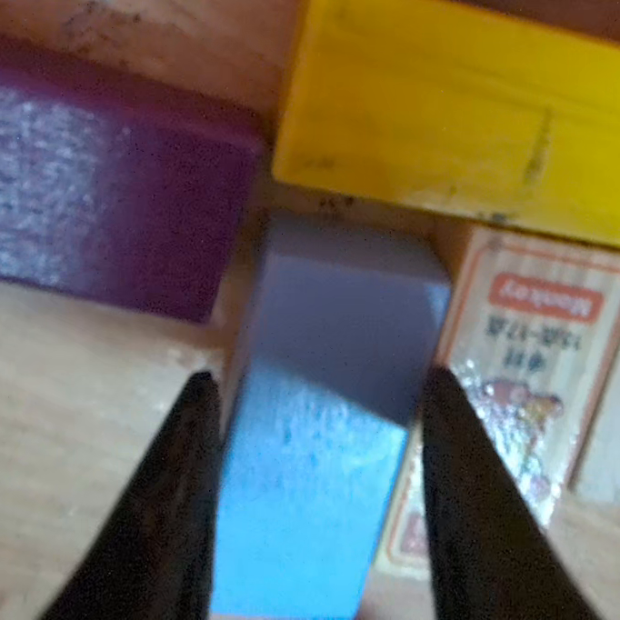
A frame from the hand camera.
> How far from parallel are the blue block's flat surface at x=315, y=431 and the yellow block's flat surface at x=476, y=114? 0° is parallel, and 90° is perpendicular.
2 deg
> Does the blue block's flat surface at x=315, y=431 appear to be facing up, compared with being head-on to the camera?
no
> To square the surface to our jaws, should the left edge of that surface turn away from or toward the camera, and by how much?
turn it 6 deg away from the camera
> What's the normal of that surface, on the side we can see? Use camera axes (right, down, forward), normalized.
[0.10, 0.50, -0.86]
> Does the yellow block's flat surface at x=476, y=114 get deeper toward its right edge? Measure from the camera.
yes
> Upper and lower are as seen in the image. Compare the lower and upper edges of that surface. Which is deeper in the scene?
lower
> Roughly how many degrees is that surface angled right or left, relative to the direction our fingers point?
7 deg right
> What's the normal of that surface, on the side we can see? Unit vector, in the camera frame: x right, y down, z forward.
[0.11, 0.52, -0.85]
